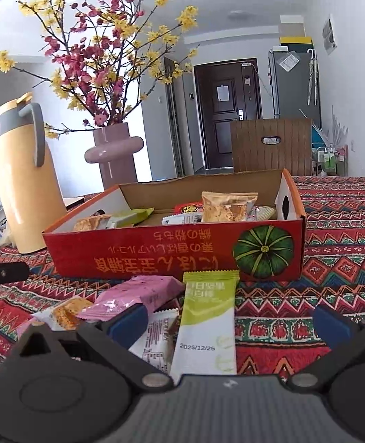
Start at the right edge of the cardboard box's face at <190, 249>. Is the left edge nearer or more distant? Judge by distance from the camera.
More distant
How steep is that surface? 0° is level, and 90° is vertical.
87 degrees
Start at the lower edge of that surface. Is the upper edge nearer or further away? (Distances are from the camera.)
Nearer
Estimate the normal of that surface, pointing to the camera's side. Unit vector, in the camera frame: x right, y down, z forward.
[-0.27, 0.44, -0.86]
